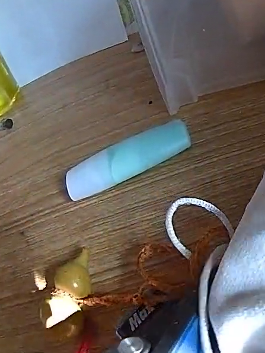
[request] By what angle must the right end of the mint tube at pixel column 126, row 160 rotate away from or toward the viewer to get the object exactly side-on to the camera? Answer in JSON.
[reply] {"turn": "away", "degrees": 9}
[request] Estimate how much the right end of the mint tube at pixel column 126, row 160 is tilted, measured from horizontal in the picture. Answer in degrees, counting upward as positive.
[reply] 27
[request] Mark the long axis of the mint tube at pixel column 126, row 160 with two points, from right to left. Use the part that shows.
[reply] column 188, row 130 and column 65, row 192
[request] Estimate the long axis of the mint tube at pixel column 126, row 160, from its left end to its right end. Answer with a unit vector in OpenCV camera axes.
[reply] [0.89, -0.42, -0.15]
